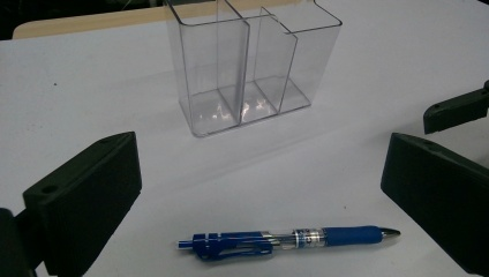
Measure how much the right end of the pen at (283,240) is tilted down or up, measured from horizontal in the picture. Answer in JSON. {"direction": "up", "degrees": 4}
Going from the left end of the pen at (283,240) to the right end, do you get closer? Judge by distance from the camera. No
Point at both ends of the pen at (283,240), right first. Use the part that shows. (399,231) and (178,248)
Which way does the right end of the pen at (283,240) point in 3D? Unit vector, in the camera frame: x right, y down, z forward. x=0.99, y=-0.02, z=0.12
